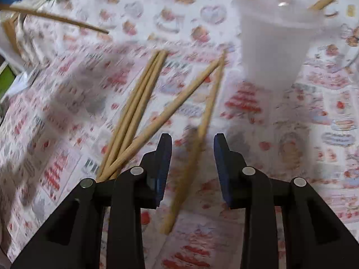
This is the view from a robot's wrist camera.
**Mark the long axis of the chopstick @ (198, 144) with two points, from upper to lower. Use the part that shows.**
(225, 51) and (166, 234)

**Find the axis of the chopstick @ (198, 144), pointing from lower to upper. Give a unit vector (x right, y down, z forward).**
[0.33, -0.86, 0.39]

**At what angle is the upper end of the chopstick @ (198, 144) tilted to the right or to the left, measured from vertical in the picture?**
18° to the right.

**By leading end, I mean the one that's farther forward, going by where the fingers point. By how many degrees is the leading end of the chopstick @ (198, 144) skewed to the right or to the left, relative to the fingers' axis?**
21° to the right.

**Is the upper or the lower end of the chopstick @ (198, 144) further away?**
The upper end.

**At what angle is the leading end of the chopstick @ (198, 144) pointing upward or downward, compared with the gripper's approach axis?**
36° upward.

